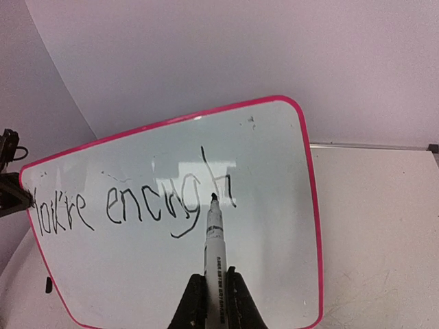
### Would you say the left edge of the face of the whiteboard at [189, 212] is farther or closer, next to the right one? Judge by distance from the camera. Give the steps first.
Normal (right, down, forward): [-0.16, 0.09, -0.98]
Result: farther

